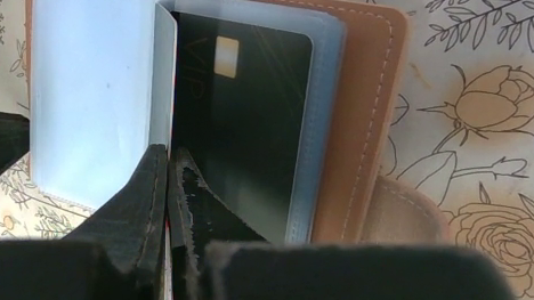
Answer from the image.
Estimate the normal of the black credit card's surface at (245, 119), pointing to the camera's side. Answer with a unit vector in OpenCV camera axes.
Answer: [-0.51, 0.25, -0.83]
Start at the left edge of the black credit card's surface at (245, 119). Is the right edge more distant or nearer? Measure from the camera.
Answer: Nearer.
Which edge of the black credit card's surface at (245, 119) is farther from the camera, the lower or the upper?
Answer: The lower edge.
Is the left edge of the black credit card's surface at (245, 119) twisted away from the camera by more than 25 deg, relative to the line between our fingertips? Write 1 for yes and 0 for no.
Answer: 1
